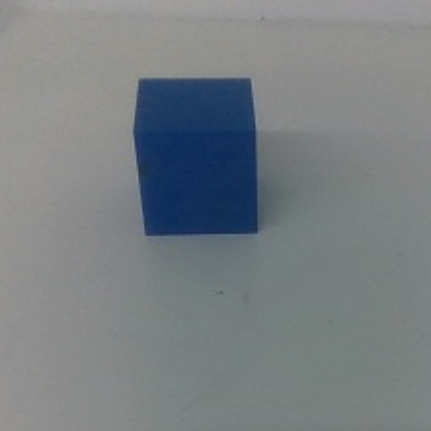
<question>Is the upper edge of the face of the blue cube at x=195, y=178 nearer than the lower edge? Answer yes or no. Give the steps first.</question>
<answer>Normal (right, down, forward): (-0.03, 0.54, -0.84)
Result: Yes</answer>
